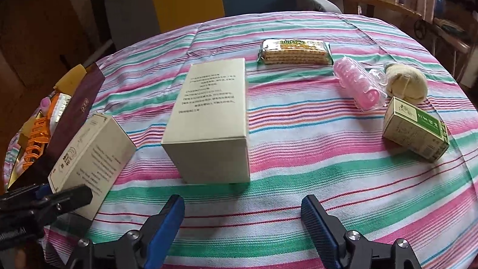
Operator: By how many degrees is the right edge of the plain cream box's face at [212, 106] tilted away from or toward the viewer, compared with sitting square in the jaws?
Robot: 7 degrees toward
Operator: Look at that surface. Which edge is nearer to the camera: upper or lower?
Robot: lower
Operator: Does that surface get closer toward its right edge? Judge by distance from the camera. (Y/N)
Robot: Y
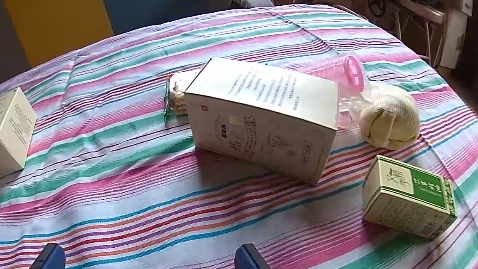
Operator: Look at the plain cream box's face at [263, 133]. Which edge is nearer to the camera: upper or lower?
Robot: upper
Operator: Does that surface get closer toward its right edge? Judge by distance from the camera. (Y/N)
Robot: Y
